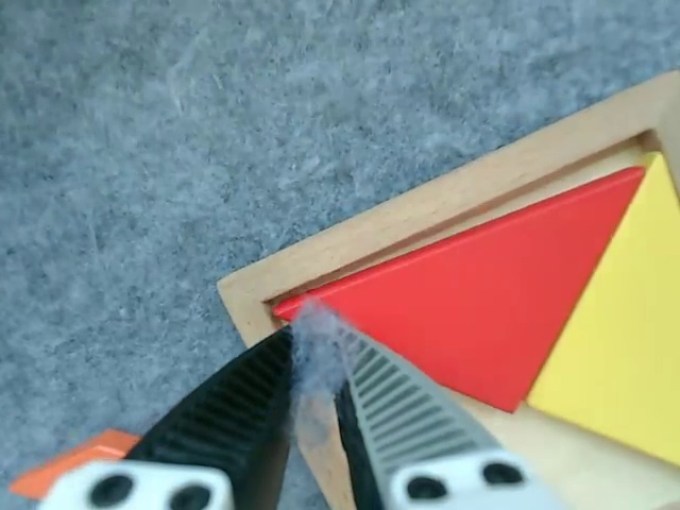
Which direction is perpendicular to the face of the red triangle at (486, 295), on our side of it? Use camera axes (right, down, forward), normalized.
x=-0.08, y=0.20, z=-0.98
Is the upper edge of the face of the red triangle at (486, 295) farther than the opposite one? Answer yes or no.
no
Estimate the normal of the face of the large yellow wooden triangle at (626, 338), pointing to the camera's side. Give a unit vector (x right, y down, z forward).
x=-0.08, y=0.20, z=-0.98
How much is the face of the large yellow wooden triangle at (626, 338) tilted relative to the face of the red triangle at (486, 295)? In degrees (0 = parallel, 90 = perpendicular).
0 deg
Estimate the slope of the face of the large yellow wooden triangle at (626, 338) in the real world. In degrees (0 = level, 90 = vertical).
1 deg
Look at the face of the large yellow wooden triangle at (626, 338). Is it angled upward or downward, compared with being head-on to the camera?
down
